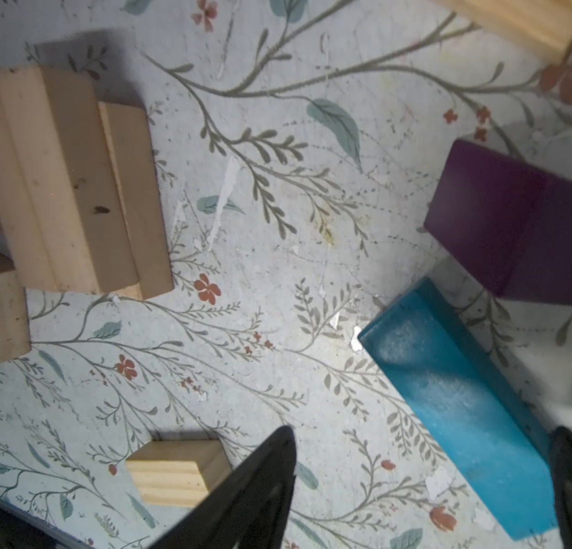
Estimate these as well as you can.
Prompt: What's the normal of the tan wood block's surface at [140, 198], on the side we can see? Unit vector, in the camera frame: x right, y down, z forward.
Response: [0.75, 0.16, -0.64]

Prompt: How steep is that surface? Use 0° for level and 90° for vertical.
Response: 88 degrees.

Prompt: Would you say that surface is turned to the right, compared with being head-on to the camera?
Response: Yes.

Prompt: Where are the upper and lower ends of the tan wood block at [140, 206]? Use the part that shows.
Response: [118, 104] and [159, 296]

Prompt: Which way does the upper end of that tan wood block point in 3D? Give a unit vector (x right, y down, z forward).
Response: [-0.08, -0.94, -0.33]

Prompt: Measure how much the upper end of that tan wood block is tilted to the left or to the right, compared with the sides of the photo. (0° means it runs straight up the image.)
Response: Left by 12 degrees.

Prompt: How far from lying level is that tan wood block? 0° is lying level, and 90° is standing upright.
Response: 2 degrees.

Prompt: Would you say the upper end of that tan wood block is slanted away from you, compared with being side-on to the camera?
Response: No.

